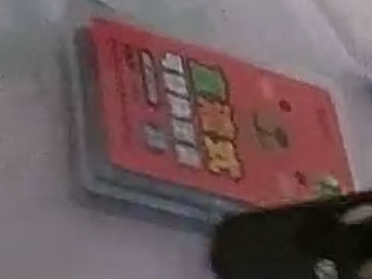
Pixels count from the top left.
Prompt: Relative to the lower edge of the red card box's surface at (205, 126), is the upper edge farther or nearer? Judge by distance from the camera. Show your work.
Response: Normal (right, down, forward): x=0.50, y=-0.56, z=-0.65
Result: farther

